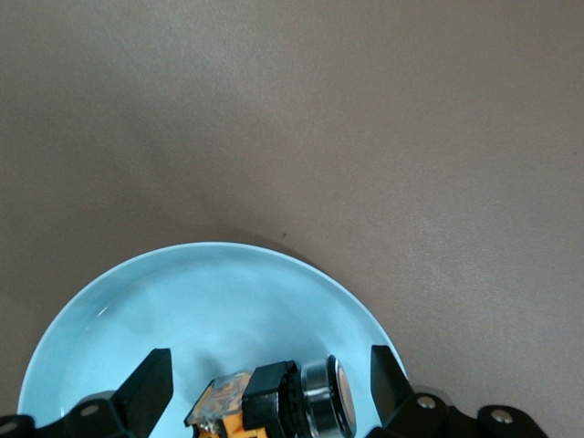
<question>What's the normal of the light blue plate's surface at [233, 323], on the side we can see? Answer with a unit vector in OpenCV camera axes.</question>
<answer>x=-0.05, y=0.09, z=-0.99</answer>
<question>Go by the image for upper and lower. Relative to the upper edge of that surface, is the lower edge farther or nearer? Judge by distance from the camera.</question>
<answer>Farther.</answer>
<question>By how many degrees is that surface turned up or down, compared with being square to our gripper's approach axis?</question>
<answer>1 degree down.</answer>
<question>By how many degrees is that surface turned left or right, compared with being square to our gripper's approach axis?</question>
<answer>2 degrees left.</answer>
